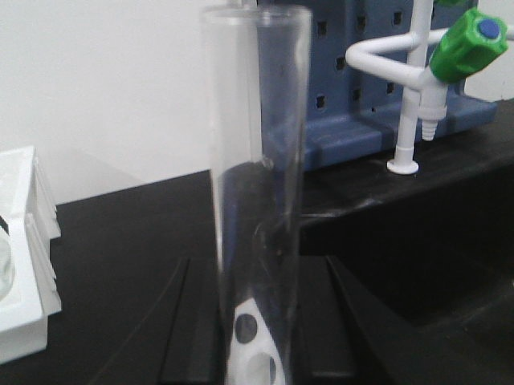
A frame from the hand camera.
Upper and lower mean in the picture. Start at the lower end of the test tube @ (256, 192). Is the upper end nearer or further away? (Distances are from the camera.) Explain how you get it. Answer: Ends: upper (252, 6); lower (260, 384)
Axis, lower to upper (right, down, forward): [-0.02, -0.97, -0.24]
Result: Nearer.
